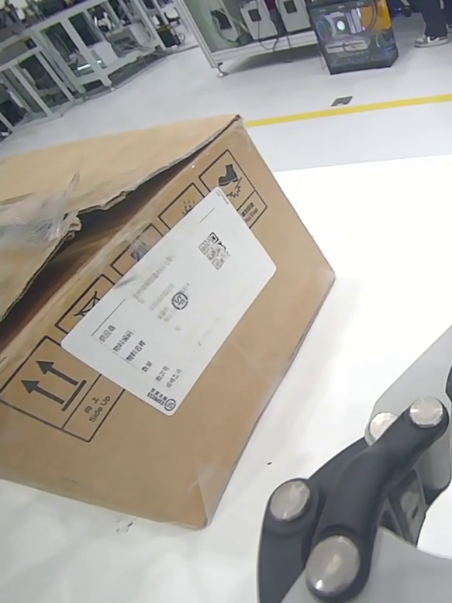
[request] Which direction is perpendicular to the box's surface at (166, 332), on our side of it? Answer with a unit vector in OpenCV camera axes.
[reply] x=0.66, y=0.05, z=-0.75
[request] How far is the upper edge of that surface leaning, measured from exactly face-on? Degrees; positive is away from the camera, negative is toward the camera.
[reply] -6
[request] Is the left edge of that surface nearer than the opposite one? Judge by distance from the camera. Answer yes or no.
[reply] yes
